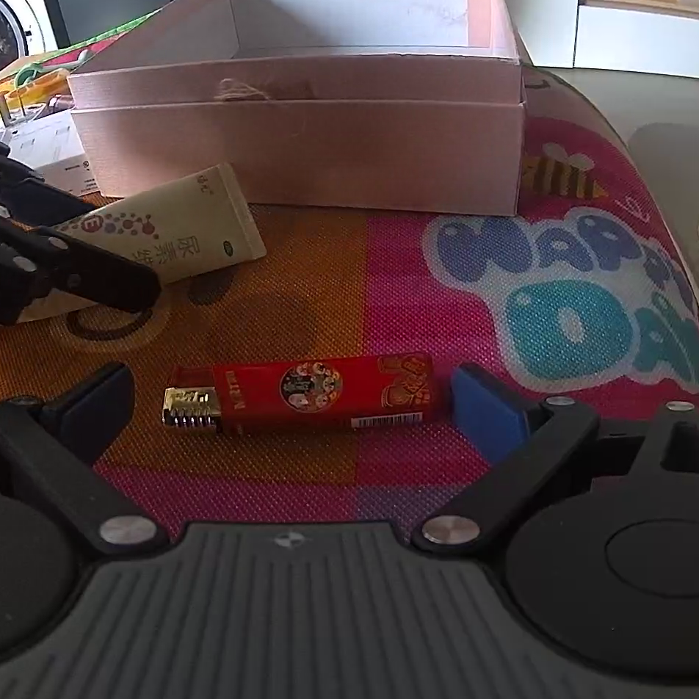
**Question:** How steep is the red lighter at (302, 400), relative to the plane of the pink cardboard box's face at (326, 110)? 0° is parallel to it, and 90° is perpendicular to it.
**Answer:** 15 degrees

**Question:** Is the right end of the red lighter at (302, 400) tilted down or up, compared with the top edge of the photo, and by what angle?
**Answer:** up by 5 degrees

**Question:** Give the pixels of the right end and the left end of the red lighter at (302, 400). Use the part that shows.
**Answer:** (442, 384) and (162, 408)

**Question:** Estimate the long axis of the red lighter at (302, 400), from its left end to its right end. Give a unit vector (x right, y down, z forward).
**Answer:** x=0.99, y=-0.11, z=-0.02

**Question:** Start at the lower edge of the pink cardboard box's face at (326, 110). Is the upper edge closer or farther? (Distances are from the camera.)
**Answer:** closer

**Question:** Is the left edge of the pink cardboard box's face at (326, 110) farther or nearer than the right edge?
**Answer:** farther

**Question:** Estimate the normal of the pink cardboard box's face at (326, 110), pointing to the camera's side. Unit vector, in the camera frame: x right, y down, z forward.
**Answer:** x=-0.20, y=0.75, z=-0.63

